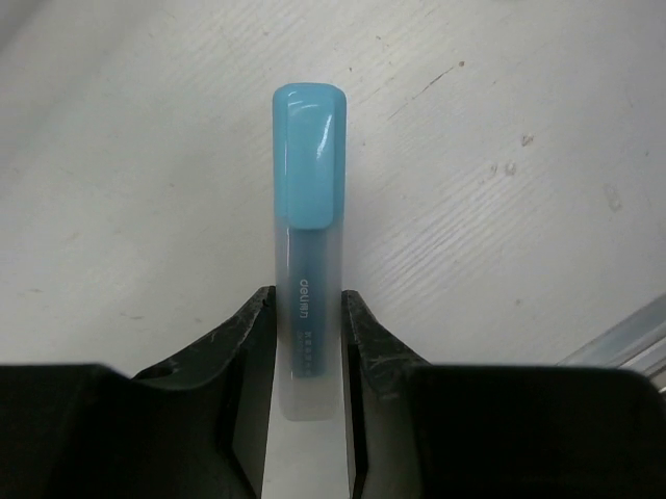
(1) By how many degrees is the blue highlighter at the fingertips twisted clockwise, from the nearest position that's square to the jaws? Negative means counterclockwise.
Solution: 1
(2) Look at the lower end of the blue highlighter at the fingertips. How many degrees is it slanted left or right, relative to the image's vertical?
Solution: 0 deg
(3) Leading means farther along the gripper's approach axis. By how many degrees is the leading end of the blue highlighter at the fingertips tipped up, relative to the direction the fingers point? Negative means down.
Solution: 54
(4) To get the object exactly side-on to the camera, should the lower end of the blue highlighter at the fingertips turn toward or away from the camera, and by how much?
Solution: turn it 17 deg toward the camera
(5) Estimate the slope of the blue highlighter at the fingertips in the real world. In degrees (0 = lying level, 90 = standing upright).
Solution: 6 deg
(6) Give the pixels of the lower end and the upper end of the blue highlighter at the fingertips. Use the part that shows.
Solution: (307, 419) and (308, 83)
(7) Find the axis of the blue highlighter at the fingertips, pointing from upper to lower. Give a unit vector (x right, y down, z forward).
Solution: (-0.02, 0.97, 0.25)
